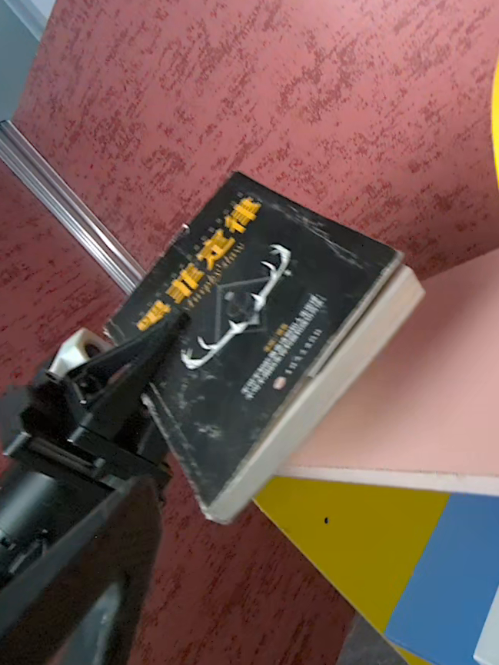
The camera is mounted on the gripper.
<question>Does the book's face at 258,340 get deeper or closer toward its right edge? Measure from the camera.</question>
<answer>closer</answer>
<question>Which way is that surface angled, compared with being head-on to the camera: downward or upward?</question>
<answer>up</answer>
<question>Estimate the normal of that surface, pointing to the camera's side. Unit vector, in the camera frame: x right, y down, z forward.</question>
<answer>[-0.66, -0.49, -0.57]</answer>
